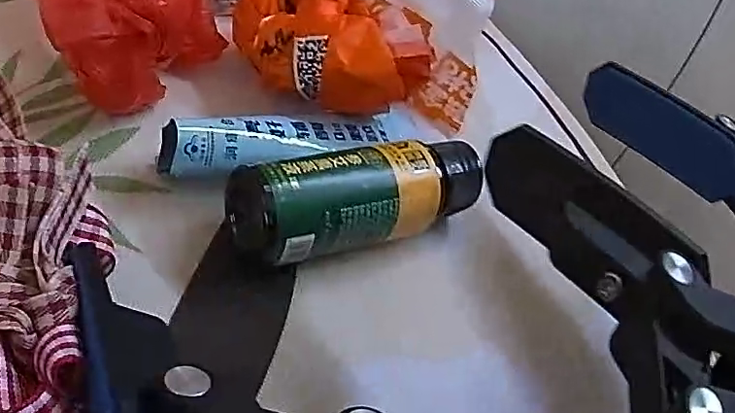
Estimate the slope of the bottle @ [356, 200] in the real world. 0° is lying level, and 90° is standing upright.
1°
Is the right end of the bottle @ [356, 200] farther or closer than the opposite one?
farther
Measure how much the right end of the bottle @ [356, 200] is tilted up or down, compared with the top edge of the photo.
up by 14°
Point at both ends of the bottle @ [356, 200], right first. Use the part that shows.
[481, 167] and [228, 228]
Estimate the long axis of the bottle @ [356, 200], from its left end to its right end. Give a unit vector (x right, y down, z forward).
[0.81, -0.18, 0.56]
